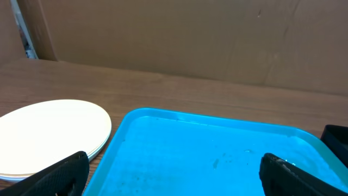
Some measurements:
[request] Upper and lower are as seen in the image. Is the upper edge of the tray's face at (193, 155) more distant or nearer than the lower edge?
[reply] more distant
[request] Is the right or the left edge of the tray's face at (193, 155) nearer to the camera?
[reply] the left edge
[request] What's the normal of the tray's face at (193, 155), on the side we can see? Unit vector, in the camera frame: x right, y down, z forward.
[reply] x=0.11, y=-0.86, z=-0.51
